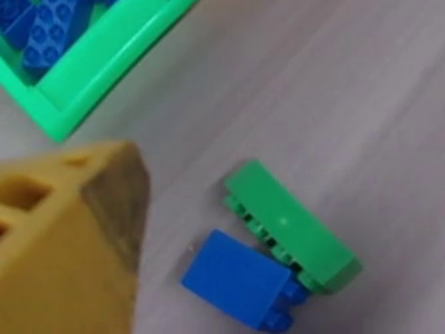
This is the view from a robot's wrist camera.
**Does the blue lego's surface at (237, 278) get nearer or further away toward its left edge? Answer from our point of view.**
Further away.

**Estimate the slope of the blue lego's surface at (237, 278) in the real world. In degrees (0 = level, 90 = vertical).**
1°.

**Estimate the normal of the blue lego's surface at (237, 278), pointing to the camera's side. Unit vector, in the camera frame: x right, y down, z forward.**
[-0.32, -0.33, -0.89]

